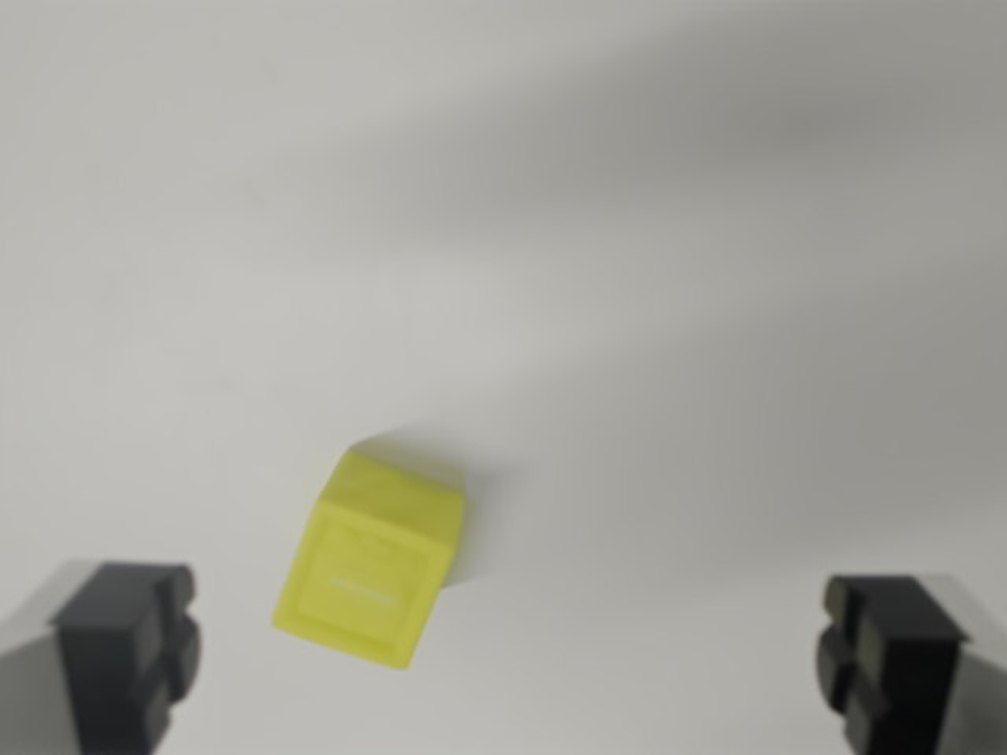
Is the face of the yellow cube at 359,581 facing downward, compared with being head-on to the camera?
yes
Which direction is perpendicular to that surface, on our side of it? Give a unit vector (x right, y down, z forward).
x=0.02, y=0.08, z=-1.00
